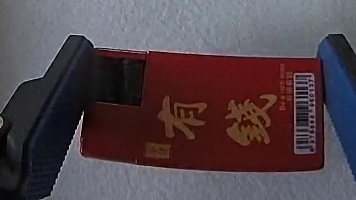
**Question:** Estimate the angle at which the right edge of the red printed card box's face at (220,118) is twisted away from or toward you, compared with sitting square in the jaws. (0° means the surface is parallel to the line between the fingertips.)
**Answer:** Toward by 1 deg.

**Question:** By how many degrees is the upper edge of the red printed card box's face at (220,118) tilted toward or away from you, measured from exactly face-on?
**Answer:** Away by 7 deg.

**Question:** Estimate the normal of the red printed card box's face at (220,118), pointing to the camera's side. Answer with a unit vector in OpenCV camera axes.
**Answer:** x=-0.06, y=-0.17, z=-0.98

